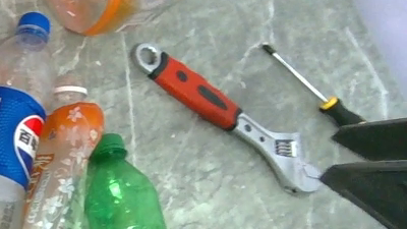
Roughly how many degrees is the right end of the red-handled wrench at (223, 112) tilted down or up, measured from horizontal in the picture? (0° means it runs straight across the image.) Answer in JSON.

{"direction": "down", "degrees": 35}

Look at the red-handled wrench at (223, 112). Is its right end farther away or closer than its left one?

farther away

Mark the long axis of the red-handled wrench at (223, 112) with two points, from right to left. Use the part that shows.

(324, 183) and (134, 50)

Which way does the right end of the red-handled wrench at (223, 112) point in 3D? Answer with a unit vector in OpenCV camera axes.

[0.71, 0.56, 0.42]

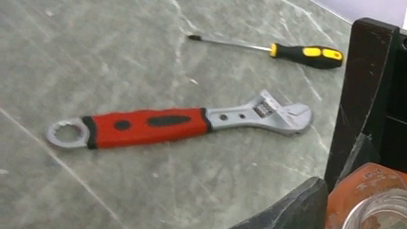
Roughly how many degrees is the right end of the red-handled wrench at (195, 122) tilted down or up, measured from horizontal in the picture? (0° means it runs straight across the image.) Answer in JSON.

{"direction": "up", "degrees": 7}

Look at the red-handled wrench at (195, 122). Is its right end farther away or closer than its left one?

farther away

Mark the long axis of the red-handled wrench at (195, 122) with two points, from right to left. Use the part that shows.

(311, 108) and (46, 140)

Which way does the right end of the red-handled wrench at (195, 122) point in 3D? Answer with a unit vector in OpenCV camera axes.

[0.95, -0.13, 0.29]

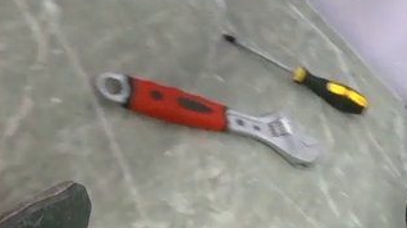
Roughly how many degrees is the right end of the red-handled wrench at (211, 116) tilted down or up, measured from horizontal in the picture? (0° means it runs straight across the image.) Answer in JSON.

{"direction": "down", "degrees": 16}

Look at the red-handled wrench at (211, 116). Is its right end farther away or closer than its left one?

farther away

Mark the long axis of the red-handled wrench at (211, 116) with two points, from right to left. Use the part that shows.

(322, 148) and (95, 83)

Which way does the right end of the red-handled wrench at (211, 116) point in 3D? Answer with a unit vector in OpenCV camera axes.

[0.87, 0.25, 0.42]

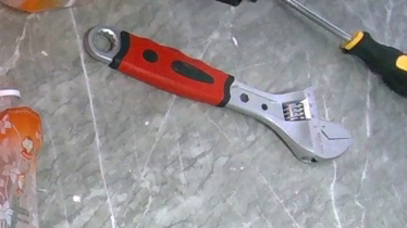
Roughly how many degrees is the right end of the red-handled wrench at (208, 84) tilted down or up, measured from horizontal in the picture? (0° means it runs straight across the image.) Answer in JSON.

{"direction": "down", "degrees": 21}

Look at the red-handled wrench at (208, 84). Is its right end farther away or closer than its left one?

farther away

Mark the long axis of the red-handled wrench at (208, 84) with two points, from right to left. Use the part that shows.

(353, 140) and (85, 37)

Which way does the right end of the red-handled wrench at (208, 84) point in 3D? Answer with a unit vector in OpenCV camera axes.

[0.81, 0.38, 0.44]

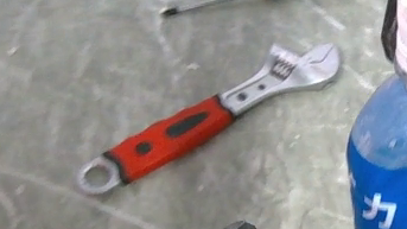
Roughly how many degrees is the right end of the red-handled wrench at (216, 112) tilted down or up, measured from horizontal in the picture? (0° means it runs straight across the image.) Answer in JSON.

{"direction": "up", "degrees": 30}

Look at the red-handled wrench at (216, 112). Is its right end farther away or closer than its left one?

farther away

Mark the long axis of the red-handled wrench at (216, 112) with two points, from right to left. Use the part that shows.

(335, 45) and (81, 189)

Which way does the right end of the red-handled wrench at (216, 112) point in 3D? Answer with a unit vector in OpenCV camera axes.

[0.83, -0.51, 0.20]

